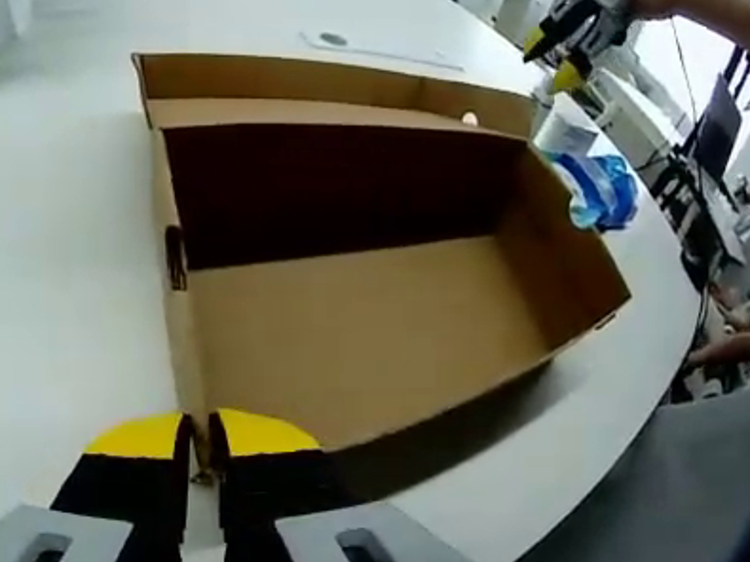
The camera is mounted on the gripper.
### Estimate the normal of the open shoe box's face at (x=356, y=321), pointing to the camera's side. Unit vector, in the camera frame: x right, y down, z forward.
x=0.41, y=-0.52, z=-0.75

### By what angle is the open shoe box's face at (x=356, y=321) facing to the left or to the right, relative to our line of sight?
Right by 25°

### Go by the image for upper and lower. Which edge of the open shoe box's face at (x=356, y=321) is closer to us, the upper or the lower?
Lower

